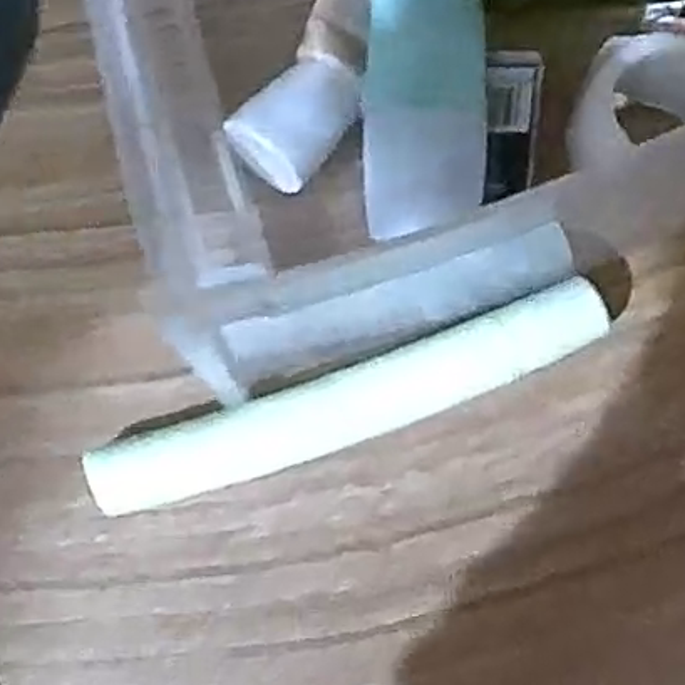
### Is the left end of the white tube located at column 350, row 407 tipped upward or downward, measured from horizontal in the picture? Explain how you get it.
Ends: left column 88, row 486; right column 601, row 298
Result: Down

